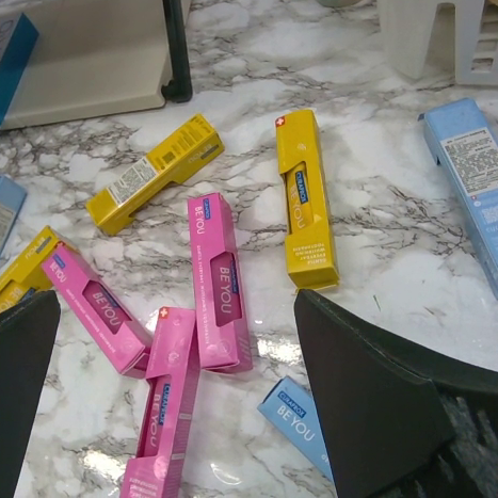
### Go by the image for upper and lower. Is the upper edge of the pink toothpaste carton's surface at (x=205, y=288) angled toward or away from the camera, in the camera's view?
away

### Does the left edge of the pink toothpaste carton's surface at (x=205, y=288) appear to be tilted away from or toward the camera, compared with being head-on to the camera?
away

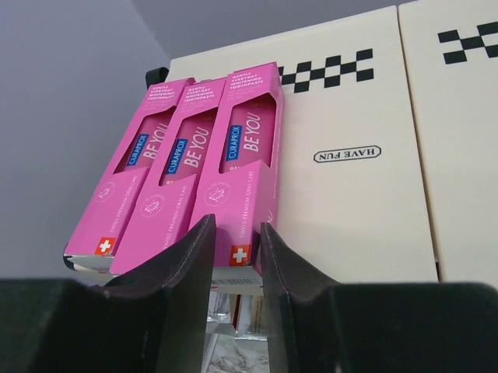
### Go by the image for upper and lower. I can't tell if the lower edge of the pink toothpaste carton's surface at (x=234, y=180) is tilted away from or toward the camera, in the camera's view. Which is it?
toward

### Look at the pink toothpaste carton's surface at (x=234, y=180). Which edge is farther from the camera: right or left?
left

